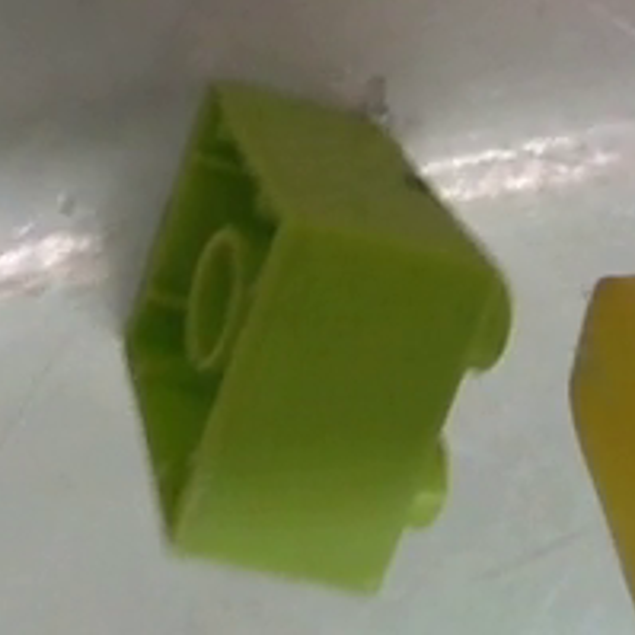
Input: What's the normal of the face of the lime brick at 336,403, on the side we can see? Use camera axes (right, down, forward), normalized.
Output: x=0.23, y=0.50, z=-0.83
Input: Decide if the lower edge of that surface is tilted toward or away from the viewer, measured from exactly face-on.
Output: Away
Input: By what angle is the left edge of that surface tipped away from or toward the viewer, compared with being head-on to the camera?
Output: Toward by 16 degrees
